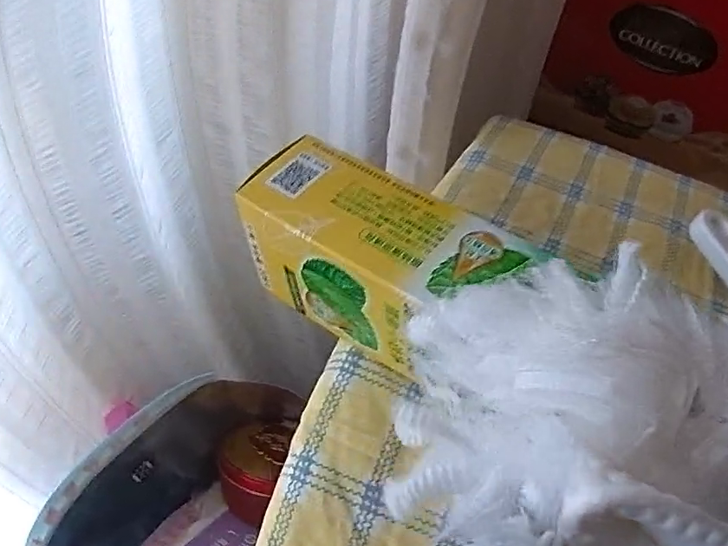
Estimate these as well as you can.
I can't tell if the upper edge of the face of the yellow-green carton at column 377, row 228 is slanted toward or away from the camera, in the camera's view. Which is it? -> Away.
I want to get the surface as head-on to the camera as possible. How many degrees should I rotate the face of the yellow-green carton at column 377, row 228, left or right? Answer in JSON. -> {"turn": "right", "degrees": 5}
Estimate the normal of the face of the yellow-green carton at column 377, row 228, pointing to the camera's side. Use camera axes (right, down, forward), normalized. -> (-0.10, -0.62, -0.78)
